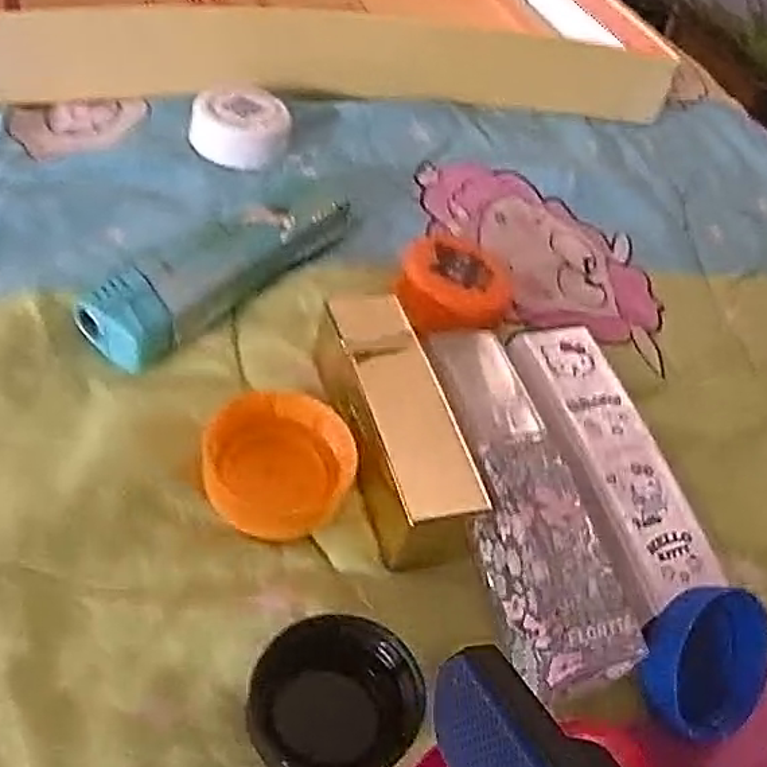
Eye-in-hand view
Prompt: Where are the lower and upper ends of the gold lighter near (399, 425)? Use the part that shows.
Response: (442, 561) and (351, 291)

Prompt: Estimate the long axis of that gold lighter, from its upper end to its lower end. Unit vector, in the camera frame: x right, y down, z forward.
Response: (0.27, 0.76, -0.59)

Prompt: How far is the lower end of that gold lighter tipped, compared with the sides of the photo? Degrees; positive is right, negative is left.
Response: 19

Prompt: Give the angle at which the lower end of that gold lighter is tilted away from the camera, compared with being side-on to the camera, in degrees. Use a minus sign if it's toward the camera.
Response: -34

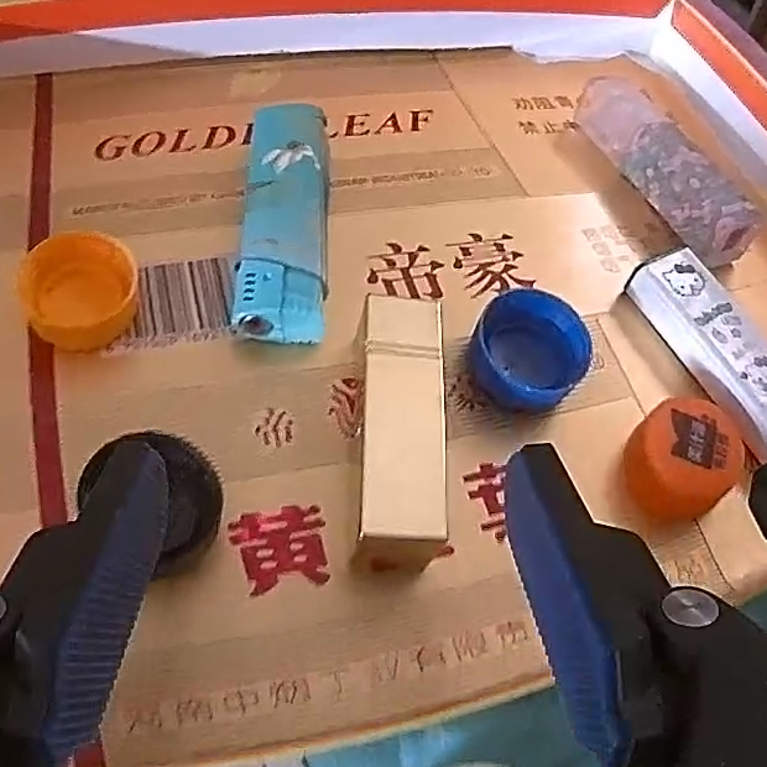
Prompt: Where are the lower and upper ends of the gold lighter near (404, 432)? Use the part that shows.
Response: (403, 569) and (404, 295)

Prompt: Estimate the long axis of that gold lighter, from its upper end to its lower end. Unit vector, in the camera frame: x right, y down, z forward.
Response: (-0.01, 0.86, -0.52)

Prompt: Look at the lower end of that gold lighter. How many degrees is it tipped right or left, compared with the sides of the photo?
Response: 0 degrees

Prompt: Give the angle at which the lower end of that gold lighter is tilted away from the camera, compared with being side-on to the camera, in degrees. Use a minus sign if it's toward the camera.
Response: -28

